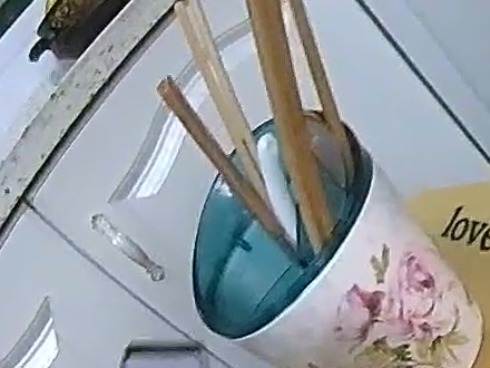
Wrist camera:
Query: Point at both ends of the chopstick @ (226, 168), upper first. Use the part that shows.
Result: (162, 80) and (295, 254)
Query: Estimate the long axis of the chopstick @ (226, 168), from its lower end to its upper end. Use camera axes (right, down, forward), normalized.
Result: [-0.64, -0.76, 0.10]
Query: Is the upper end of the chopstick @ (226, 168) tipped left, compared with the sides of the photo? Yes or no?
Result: Yes
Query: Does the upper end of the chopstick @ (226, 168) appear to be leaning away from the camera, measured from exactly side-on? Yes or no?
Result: Yes
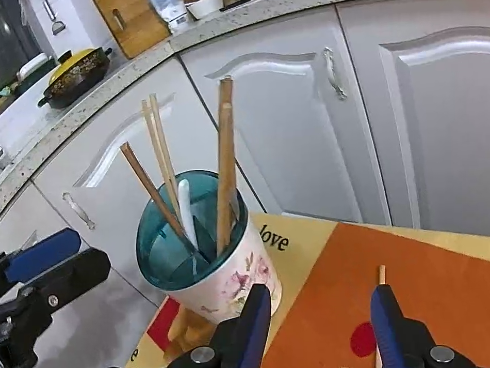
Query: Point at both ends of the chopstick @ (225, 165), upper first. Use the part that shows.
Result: (229, 77) and (226, 254)
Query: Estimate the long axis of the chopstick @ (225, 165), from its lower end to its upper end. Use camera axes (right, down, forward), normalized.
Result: [0.03, -0.90, -0.44]
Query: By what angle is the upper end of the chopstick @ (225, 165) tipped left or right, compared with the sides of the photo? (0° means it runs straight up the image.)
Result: Right by 1 deg
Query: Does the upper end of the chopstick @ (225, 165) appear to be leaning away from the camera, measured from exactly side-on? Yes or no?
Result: No
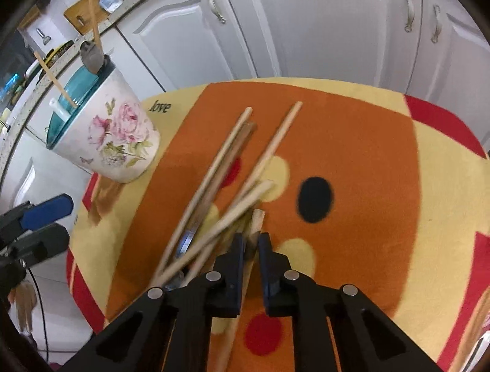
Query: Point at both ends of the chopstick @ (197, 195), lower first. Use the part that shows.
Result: (152, 286) and (250, 107)
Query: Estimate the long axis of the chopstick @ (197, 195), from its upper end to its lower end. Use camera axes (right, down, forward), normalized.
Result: [-0.45, 0.86, -0.24]
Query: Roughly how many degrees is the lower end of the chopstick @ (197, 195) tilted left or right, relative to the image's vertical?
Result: Left by 29 deg
